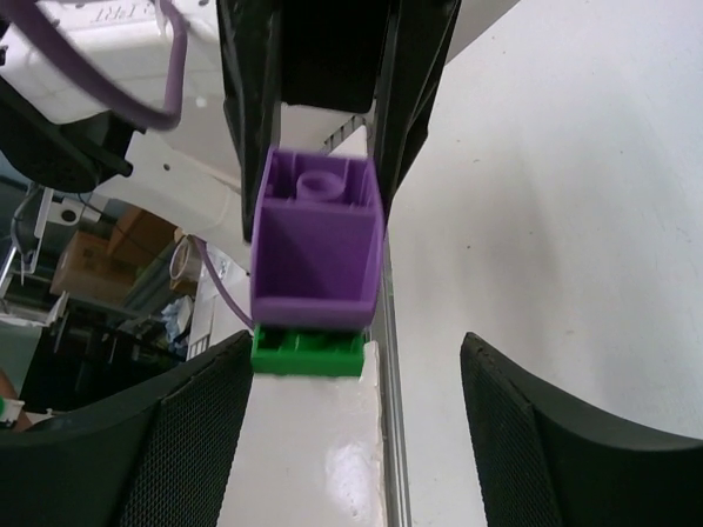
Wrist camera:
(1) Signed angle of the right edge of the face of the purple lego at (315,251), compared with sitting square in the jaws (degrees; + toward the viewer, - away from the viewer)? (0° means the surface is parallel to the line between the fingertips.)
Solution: -9
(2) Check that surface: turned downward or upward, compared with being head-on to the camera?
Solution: downward
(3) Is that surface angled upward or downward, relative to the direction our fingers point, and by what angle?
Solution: upward by 38 deg
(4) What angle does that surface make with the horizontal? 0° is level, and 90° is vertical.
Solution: 66 deg
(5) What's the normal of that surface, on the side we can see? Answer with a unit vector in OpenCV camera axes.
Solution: [0.11, 0.17, -0.98]
